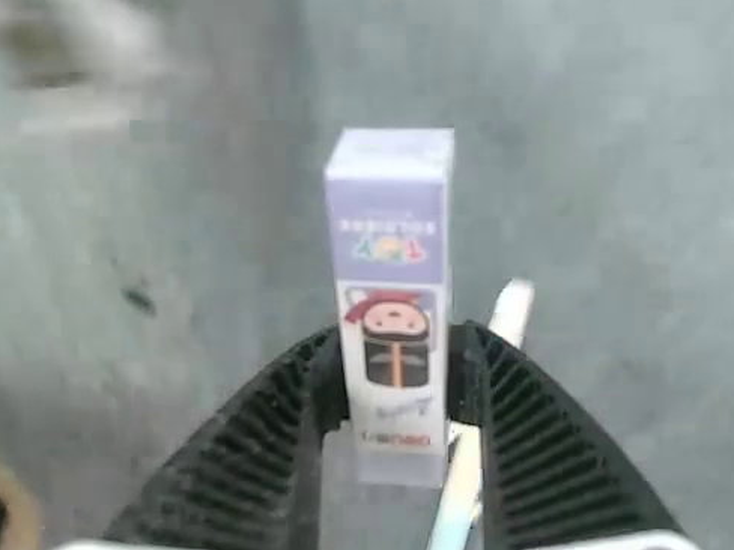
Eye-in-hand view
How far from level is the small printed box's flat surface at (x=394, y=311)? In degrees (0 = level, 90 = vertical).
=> 33 degrees
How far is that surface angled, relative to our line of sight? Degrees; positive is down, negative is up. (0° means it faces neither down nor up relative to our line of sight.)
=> 33
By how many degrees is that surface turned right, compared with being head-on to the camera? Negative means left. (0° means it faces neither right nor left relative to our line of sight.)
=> -8
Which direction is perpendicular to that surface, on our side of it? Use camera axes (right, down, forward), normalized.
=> x=-0.15, y=0.49, z=-0.86
